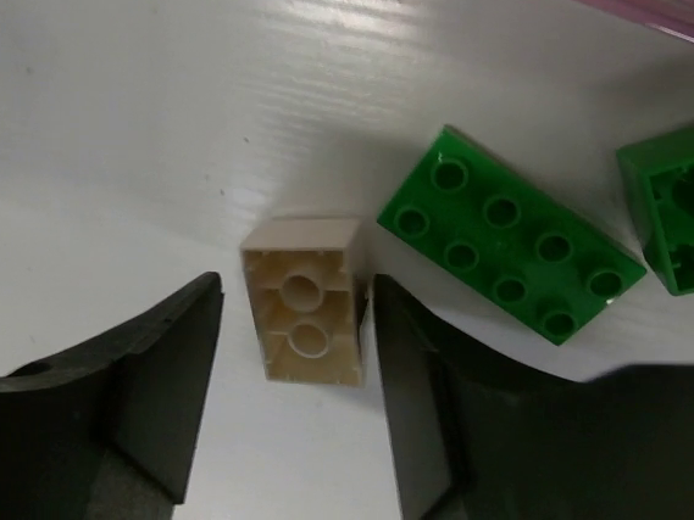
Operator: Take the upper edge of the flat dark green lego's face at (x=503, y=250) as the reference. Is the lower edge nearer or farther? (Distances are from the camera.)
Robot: farther
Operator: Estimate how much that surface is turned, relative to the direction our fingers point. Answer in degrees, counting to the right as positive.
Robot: -18
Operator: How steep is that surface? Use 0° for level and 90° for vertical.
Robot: 5 deg
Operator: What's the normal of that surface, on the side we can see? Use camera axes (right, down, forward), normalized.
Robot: (-0.22, 0.37, -0.90)
